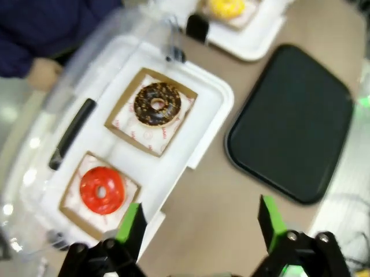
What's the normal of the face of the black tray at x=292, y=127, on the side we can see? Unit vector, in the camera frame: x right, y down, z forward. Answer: (0.00, -0.17, -0.99)
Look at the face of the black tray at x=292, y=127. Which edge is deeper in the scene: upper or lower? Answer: Upper.
